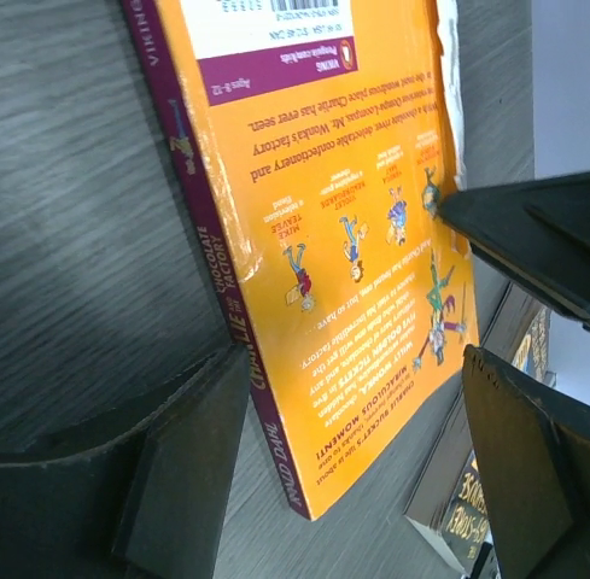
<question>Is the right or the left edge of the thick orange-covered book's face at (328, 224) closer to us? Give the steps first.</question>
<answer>Normal (right, down, forward): (0.69, 0.19, -0.70)
Result: left</answer>
